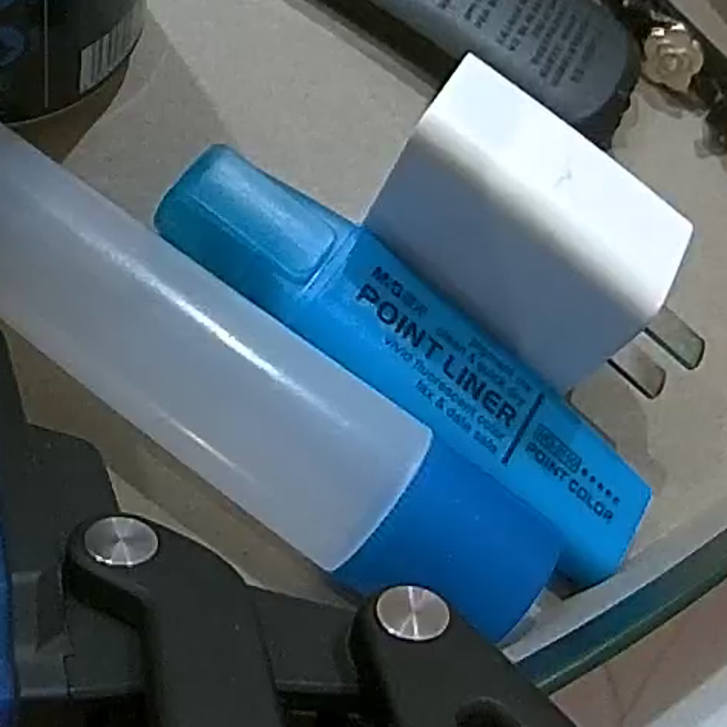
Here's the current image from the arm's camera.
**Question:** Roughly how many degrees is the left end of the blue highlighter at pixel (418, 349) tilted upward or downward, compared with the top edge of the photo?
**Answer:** Up by 37 degrees

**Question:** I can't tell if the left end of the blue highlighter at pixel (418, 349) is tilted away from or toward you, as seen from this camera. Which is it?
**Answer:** Toward

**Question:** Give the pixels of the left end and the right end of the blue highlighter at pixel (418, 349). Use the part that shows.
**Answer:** (179, 175) and (644, 527)

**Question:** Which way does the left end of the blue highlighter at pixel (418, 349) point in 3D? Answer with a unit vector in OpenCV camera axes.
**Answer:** [-0.80, -0.59, -0.10]

